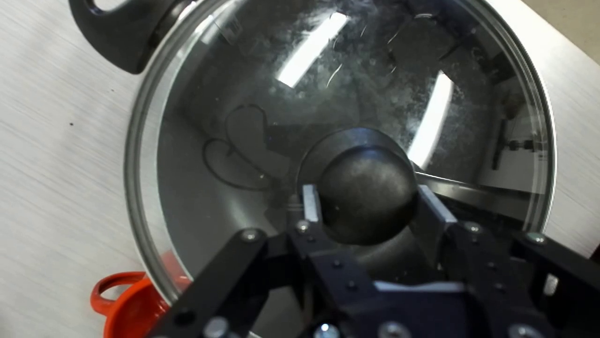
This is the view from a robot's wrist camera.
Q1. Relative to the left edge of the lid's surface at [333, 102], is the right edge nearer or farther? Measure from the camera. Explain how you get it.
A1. Normal (right, down, forward): [0.09, 0.06, -0.99]
Result: Farther

